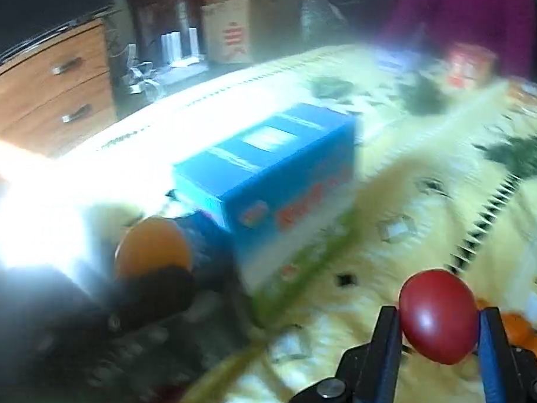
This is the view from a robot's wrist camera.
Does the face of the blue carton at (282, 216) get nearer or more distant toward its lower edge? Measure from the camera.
More distant

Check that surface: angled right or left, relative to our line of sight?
Right

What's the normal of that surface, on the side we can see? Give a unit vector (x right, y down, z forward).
x=0.69, y=0.32, z=-0.65

